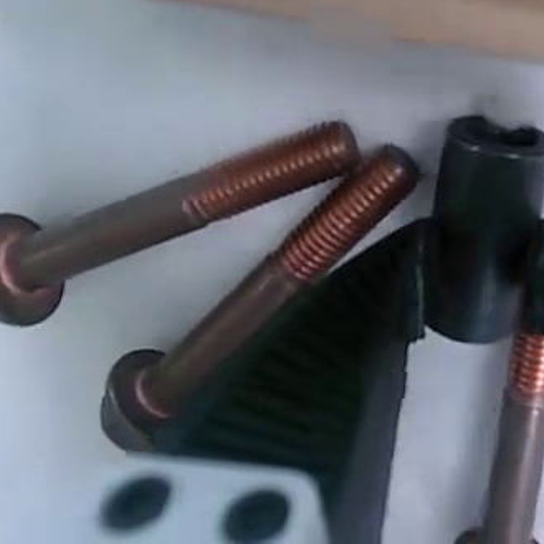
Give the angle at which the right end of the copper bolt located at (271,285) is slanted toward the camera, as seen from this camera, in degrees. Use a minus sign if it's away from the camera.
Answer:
34
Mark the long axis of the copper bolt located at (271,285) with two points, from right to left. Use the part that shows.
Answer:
(409,158) and (107,436)
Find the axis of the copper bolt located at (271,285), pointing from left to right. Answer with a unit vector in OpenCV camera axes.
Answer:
x=0.62, y=-0.59, z=-0.52
